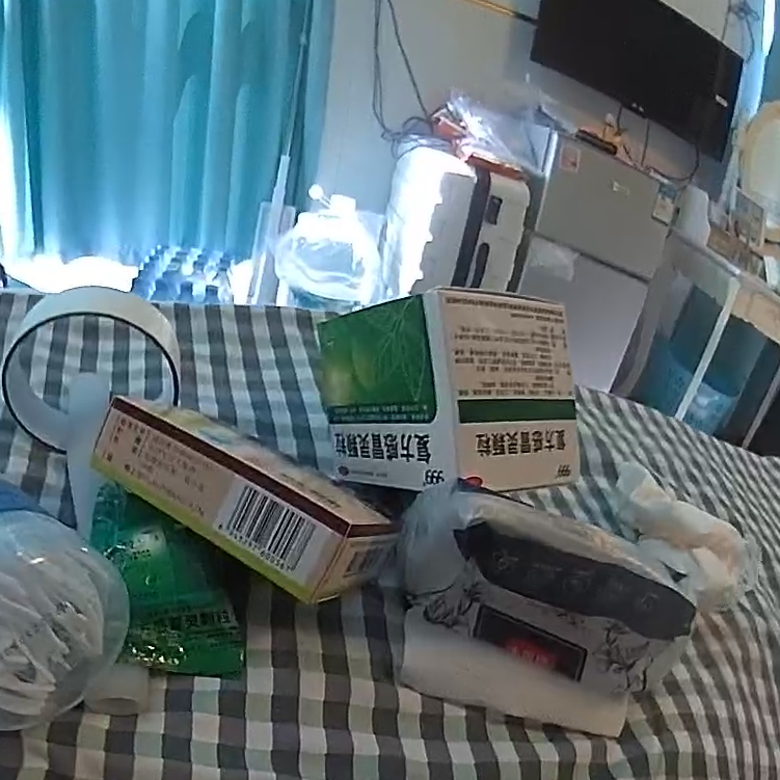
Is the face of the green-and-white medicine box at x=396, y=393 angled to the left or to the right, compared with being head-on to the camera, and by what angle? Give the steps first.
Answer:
Normal (right, down, forward): [-0.64, 0.00, -0.77]
Result: 39 deg to the left
